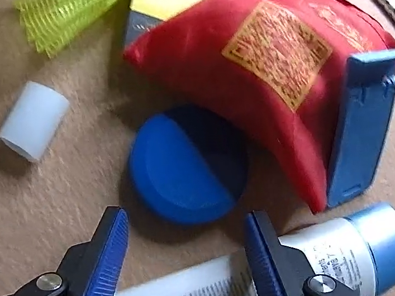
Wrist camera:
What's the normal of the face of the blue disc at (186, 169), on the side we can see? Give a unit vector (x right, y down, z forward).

x=0.25, y=-0.29, z=-0.92

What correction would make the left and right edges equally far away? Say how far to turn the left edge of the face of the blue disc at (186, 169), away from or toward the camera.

Turn it away from the camera by 13 degrees.

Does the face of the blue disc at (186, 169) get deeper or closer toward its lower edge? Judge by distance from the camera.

Closer.

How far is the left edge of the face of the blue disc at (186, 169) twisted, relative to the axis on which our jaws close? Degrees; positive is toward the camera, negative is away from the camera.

12

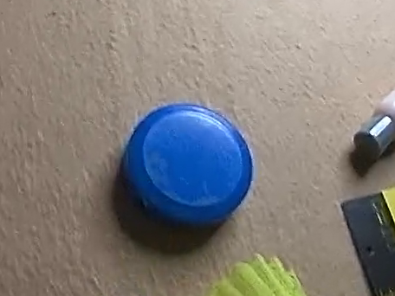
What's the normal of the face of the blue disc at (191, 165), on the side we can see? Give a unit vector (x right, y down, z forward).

x=0.31, y=-0.39, z=-0.87

